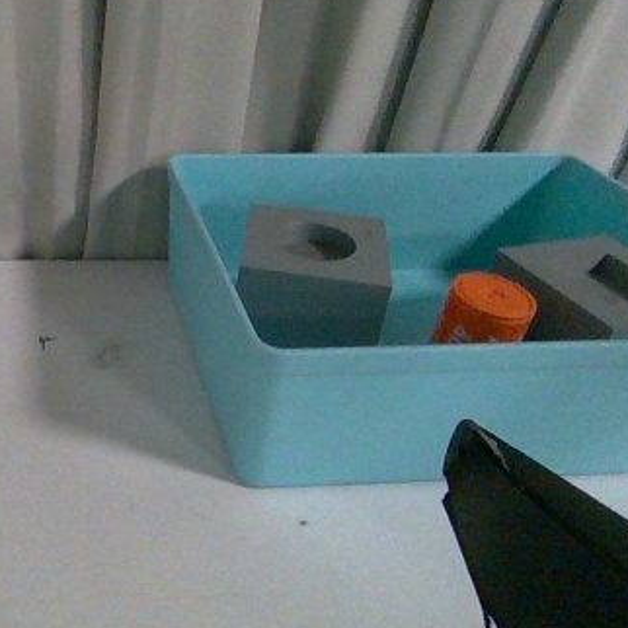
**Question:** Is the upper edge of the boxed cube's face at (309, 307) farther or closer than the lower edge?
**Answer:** Closer.

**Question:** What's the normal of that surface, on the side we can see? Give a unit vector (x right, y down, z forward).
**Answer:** (-0.03, 0.50, -0.87)

